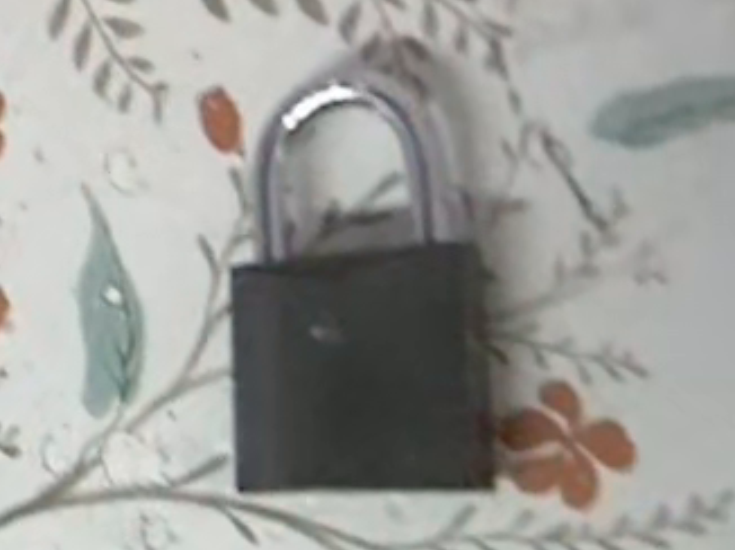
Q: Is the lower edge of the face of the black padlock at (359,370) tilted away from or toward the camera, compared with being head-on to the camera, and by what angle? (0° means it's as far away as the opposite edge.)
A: Toward by 1 deg.
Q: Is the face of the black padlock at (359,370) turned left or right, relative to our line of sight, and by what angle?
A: Left by 22 deg.
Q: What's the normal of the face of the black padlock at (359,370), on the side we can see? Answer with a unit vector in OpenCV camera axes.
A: [-0.37, -0.06, -0.93]
